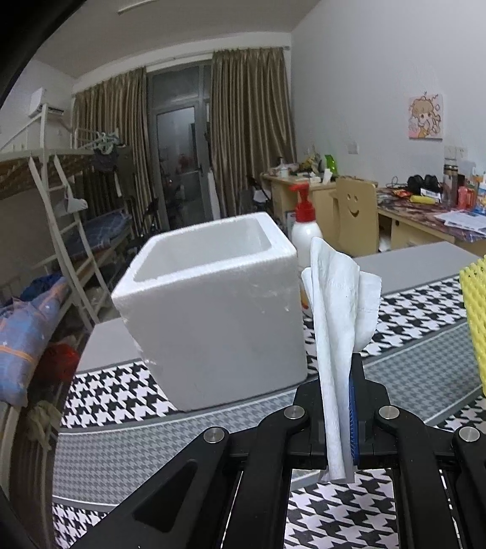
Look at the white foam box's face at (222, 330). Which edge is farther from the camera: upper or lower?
The lower edge.
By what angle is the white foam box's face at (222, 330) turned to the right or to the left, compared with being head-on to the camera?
4° to the right.
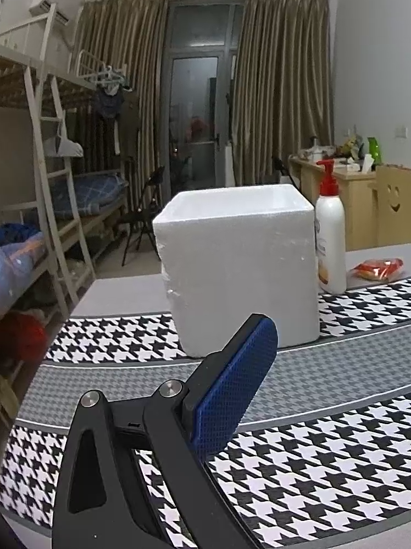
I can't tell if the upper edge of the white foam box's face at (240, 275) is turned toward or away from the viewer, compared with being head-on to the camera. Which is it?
Toward the viewer.
